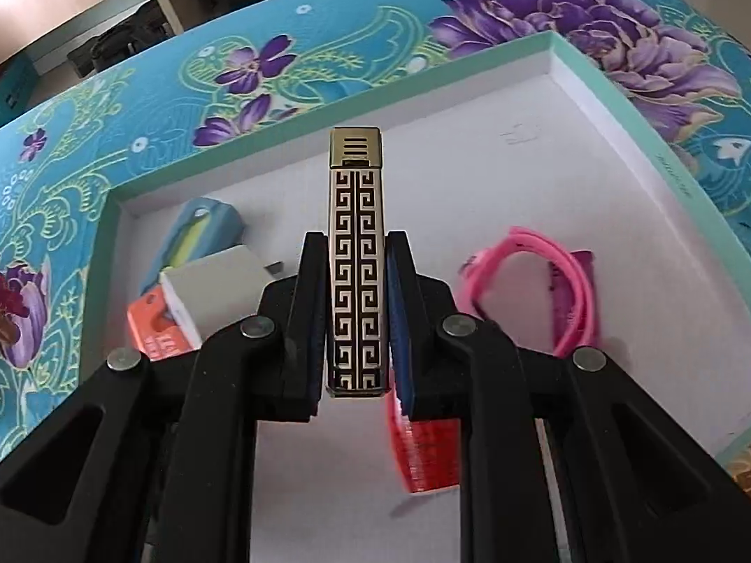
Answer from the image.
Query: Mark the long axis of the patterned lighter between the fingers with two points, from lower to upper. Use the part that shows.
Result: (360, 397) and (354, 126)
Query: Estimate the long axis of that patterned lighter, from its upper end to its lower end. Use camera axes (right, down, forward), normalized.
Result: (0.04, 0.96, -0.28)
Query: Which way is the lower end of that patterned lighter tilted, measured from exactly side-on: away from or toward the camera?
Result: Toward.
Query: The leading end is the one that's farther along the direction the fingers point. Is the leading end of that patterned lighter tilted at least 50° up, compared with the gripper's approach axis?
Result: No.
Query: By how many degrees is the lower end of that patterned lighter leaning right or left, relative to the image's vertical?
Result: Right by 1°.
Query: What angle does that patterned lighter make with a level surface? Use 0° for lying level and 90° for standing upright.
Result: 7°.
